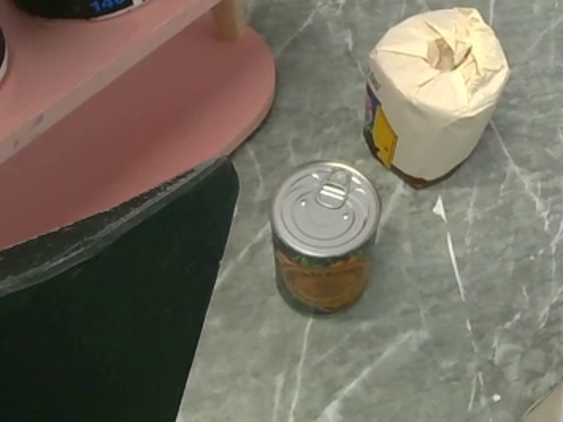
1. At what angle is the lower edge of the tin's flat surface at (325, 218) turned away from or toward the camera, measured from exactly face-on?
28 deg toward the camera
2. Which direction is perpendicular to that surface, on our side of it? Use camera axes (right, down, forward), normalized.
(-0.02, -0.47, -0.88)
